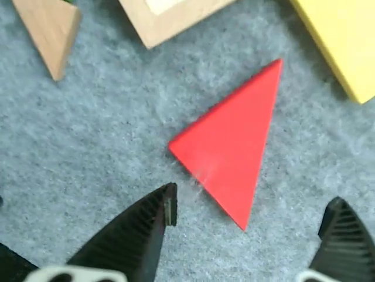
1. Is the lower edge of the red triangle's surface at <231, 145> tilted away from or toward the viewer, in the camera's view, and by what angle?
24° away from the viewer
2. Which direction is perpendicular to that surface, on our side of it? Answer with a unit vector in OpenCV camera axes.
x=-0.02, y=0.39, z=-0.92
